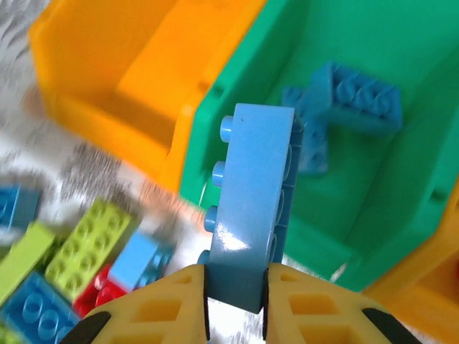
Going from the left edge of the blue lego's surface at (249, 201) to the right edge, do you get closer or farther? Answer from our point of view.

closer

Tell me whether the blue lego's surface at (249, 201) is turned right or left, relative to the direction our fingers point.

left

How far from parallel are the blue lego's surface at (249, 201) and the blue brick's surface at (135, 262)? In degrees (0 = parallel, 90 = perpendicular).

15°

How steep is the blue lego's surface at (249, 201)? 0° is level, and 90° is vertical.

14°

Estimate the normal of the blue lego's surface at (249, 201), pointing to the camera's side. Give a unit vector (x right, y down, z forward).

x=-0.25, y=-0.04, z=-0.97

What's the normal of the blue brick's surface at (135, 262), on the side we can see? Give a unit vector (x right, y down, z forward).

x=-0.09, y=-0.25, z=-0.96

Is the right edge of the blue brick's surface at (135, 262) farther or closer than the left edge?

closer

